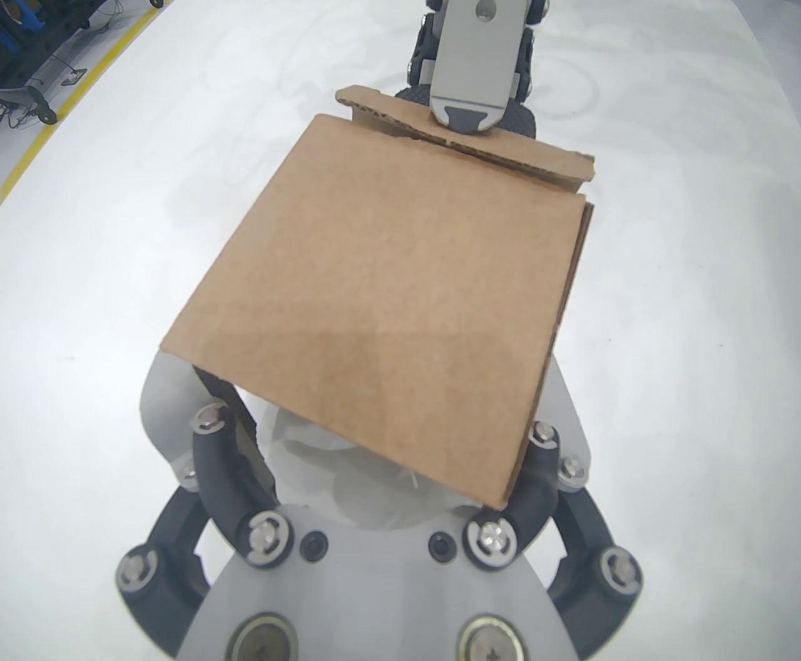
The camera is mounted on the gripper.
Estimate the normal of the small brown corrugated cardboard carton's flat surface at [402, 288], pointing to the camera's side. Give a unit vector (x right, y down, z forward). [0.06, -0.36, -0.93]
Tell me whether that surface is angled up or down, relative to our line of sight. up
